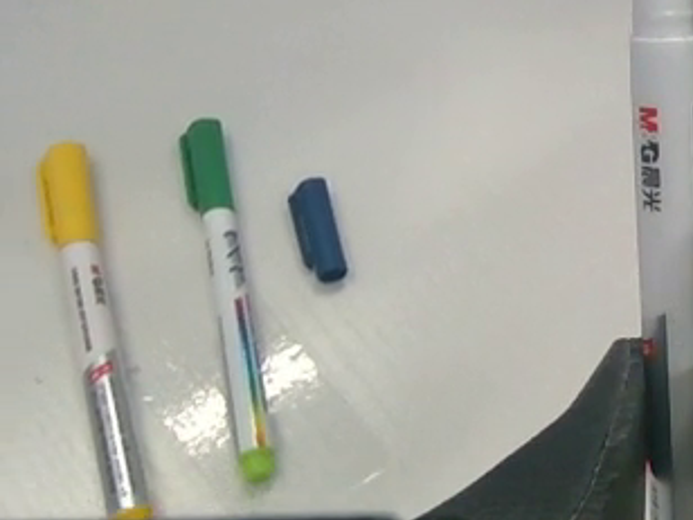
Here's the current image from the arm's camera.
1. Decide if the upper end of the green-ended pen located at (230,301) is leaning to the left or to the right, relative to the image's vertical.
Left
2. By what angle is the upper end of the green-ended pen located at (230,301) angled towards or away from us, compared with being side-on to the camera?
Away by 31 degrees
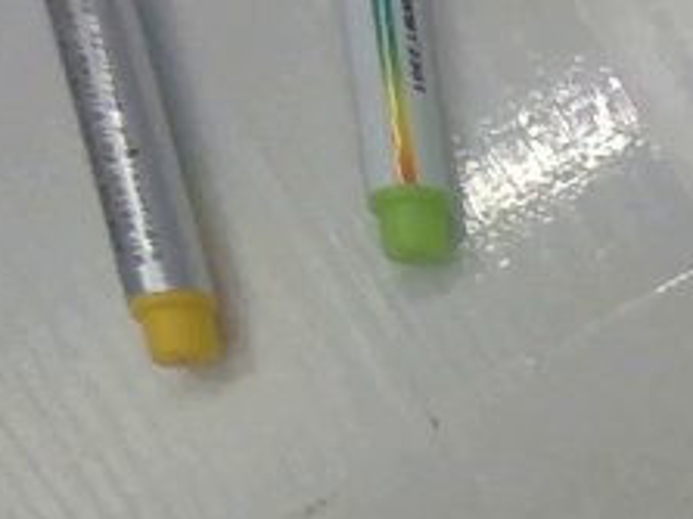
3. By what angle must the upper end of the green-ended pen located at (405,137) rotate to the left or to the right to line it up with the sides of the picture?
Turn it right by 8 degrees
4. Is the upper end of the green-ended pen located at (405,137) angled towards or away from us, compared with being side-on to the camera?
Away
